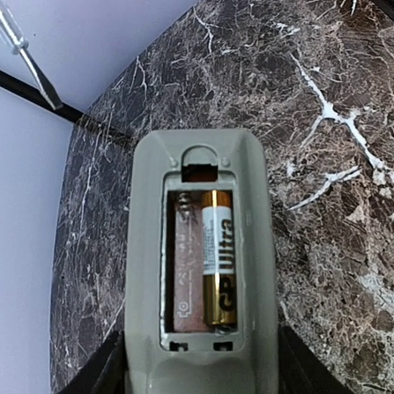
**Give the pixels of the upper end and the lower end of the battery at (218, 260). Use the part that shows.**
(217, 190) and (219, 330)

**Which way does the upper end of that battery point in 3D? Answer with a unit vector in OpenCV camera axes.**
[0.00, -0.94, 0.35]

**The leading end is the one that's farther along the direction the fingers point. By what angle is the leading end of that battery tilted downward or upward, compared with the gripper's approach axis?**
43° up

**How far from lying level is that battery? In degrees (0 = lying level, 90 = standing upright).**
3°

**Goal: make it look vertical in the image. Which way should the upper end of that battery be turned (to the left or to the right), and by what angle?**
Turn it 1° right

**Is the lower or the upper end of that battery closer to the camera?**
Lower

